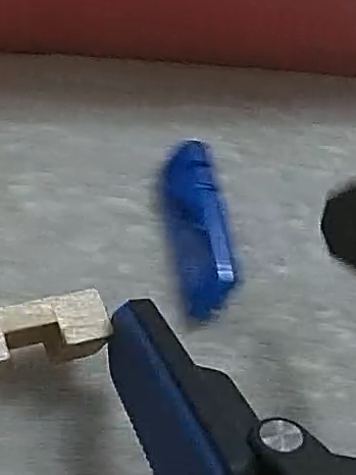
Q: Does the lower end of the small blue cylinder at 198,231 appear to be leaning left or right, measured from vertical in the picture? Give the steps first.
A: Ends: lower 217,321; upper 176,142
Result: Right
